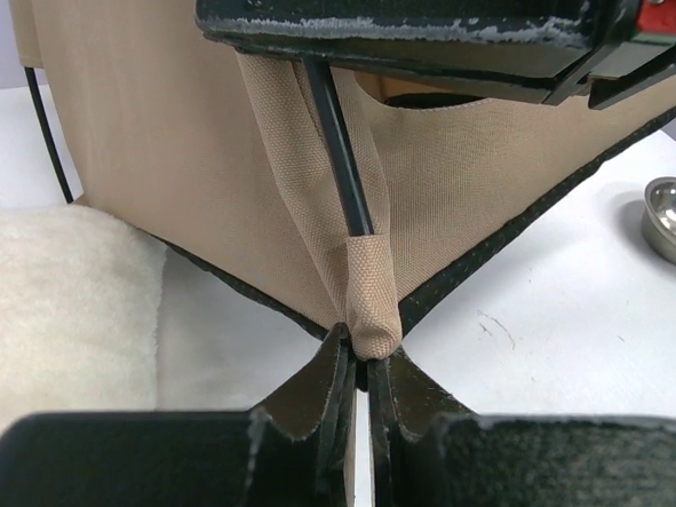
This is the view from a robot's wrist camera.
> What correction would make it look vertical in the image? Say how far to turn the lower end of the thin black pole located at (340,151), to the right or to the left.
turn it to the left by 15°
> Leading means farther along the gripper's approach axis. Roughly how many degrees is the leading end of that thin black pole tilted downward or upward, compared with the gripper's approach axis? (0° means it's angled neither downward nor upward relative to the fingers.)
upward by 62°
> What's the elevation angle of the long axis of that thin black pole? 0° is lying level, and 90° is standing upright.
50°
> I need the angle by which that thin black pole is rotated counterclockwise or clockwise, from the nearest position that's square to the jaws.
counterclockwise by 16°
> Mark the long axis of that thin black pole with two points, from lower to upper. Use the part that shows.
(362,236) and (315,56)
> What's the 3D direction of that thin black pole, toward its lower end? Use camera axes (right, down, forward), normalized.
(0.26, 0.92, 0.29)
